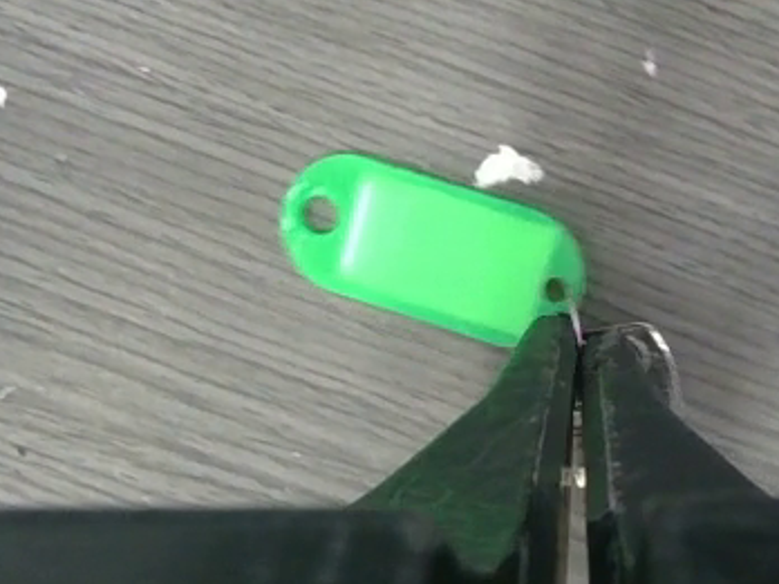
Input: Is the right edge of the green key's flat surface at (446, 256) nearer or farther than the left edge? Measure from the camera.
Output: Nearer.
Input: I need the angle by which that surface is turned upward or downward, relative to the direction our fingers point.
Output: 44° up.
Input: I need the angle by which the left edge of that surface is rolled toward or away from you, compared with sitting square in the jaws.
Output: 4° away.
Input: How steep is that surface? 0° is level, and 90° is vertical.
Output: 2°.
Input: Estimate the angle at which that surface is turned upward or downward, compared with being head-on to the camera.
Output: 8° down.
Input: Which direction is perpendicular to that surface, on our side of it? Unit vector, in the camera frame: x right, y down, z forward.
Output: x=-0.28, y=0.16, z=-0.95
